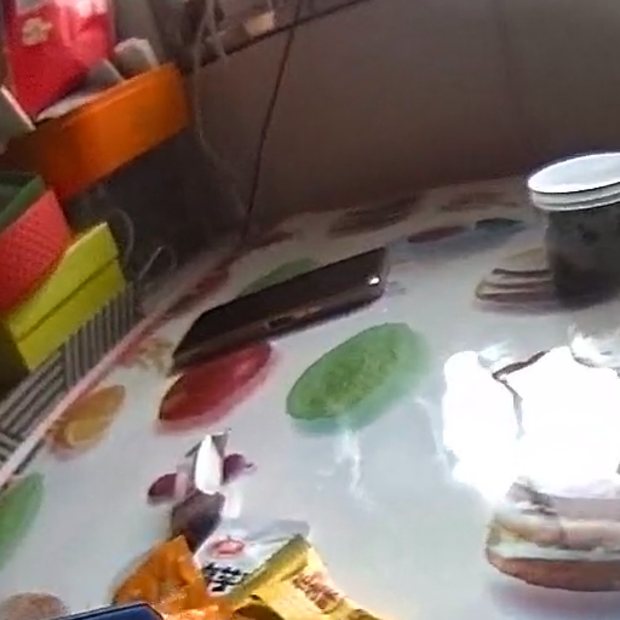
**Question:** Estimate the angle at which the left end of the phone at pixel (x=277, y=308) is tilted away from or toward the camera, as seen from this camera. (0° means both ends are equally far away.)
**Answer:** Away by 19 deg.

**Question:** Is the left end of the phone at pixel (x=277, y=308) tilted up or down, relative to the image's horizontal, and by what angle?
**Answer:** Down by 21 deg.

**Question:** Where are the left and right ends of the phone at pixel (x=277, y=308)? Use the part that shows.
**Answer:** (x=167, y=352) and (x=390, y=269)

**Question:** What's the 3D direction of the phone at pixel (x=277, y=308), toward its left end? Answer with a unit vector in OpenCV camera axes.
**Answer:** x=-0.91, y=0.29, z=0.28

